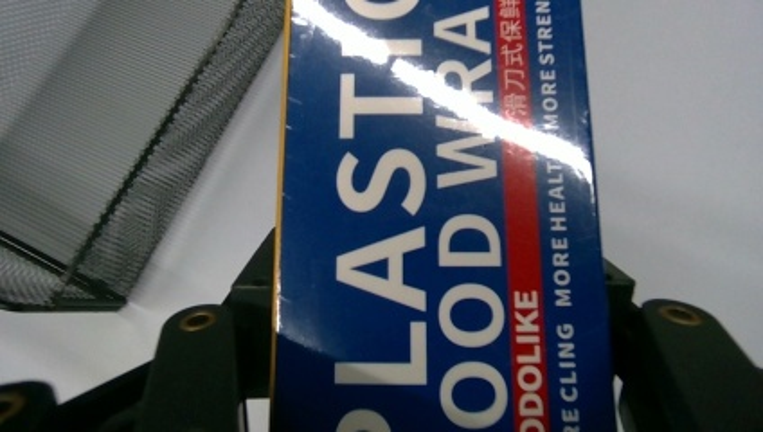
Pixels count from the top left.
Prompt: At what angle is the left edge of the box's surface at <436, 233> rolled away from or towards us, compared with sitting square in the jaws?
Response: 3° away.

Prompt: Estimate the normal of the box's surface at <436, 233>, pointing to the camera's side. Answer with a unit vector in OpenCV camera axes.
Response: (-0.05, -0.17, -0.98)

